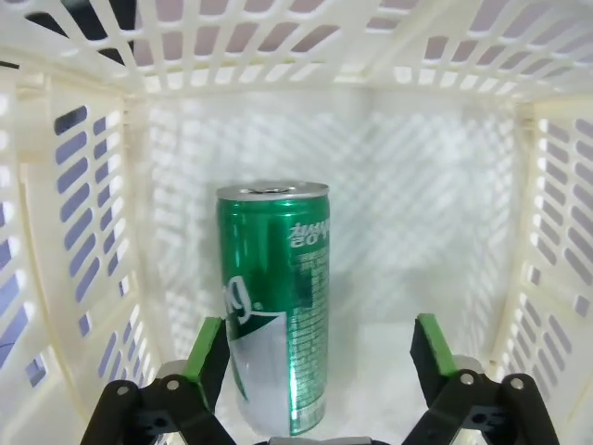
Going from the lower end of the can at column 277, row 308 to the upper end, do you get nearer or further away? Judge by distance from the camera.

nearer

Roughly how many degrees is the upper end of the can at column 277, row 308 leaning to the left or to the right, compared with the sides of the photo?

1 degree left

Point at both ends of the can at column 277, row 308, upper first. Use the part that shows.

column 275, row 180 and column 280, row 437

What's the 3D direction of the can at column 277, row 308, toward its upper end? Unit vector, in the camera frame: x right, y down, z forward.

[0.00, -0.98, -0.21]

